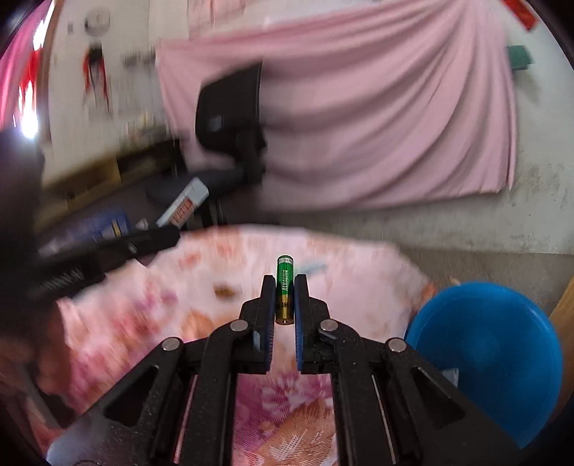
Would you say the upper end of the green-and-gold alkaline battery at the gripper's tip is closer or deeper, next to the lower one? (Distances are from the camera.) Deeper
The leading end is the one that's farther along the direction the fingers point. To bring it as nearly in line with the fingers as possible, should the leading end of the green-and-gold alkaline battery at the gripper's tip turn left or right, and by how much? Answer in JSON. {"turn": "left", "degrees": 3}
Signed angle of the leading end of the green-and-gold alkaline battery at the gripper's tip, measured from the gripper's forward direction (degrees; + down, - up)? -35
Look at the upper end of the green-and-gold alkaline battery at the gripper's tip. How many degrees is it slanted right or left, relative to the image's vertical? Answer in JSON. {"direction": "right", "degrees": 2}
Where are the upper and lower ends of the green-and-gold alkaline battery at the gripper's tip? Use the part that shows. (286, 255) and (283, 325)
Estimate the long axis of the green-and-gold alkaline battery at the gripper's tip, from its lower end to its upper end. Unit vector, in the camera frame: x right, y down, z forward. x=0.03, y=-0.78, z=0.63
